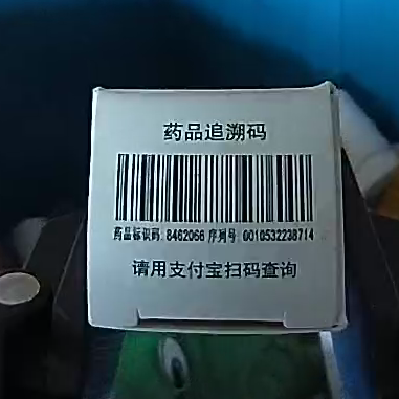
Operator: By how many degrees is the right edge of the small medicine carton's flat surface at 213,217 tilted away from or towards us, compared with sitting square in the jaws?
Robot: towards by 1 deg
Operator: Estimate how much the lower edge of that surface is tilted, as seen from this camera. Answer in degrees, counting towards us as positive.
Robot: 4
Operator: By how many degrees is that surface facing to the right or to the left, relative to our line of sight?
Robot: left by 1 deg
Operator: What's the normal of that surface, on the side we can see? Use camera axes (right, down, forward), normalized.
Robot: (-0.05, -0.10, -0.99)
